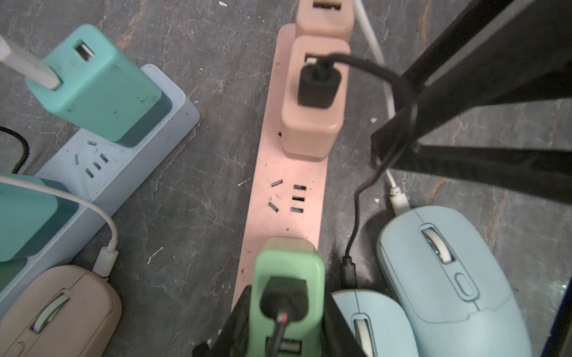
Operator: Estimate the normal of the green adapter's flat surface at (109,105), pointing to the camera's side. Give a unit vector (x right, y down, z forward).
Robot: (0.73, 0.65, -0.19)
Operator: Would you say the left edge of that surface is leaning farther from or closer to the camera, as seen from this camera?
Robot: closer to the camera
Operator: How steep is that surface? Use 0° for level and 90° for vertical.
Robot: 88 deg
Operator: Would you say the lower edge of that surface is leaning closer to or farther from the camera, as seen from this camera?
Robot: farther from the camera
